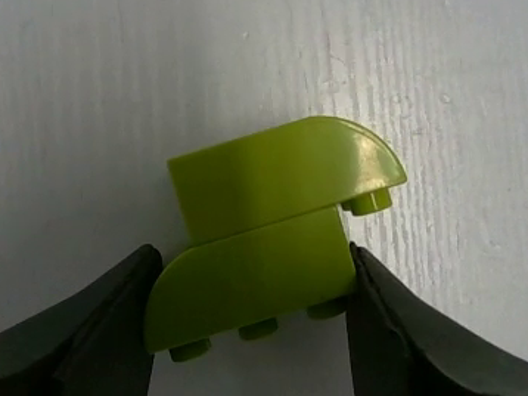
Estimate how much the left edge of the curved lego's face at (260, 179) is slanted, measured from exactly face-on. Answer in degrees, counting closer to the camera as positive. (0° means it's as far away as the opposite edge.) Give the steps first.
Normal (right, down, forward): [-0.07, 0.06, -1.00]
Result: -4
